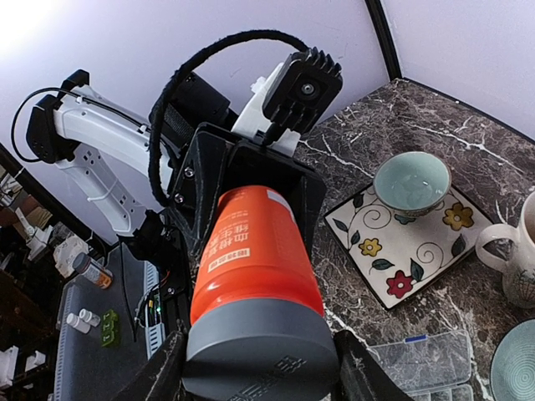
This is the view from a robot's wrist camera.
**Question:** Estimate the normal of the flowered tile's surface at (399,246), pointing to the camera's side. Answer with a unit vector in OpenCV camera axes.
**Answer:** [-0.42, -0.66, -0.62]

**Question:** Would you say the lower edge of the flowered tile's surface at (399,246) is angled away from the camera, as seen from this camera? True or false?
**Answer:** false

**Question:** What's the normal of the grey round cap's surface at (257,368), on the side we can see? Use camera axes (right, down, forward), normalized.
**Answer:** [0.07, 0.29, -0.96]

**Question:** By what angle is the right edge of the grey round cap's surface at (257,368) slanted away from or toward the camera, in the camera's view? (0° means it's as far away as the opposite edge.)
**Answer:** 3 deg away from the camera

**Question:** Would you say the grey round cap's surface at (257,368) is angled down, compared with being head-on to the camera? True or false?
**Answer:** true

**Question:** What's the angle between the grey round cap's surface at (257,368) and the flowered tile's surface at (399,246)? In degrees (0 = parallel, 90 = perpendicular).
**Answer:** 68 deg

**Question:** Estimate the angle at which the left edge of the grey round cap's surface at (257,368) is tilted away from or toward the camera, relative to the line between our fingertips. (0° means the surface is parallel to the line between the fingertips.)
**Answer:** 3 deg toward the camera

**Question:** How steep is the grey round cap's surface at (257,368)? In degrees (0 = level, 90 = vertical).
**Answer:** 66 deg

